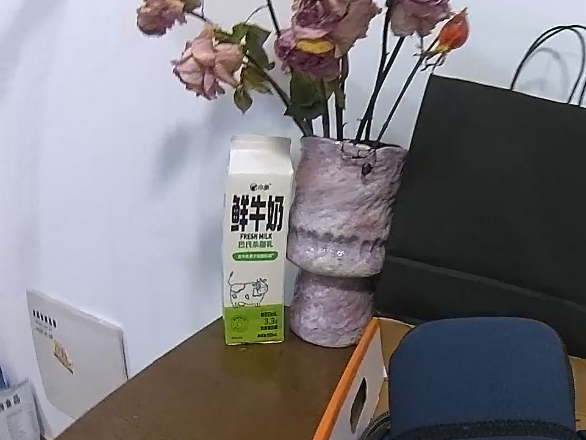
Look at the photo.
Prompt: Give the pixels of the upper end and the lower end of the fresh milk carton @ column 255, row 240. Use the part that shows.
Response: column 263, row 136 and column 255, row 344

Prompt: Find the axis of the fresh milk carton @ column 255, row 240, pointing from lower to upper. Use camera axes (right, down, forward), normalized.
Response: (0.05, -0.98, -0.17)

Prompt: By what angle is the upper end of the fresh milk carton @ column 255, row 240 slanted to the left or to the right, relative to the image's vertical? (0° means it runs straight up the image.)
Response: 2° right.

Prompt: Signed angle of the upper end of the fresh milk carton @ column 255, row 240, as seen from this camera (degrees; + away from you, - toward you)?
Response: -13

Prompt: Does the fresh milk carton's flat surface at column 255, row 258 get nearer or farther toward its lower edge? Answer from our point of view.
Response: Farther.

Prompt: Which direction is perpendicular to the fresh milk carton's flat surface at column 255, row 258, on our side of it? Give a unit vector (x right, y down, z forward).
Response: (0.16, 0.20, -0.97)

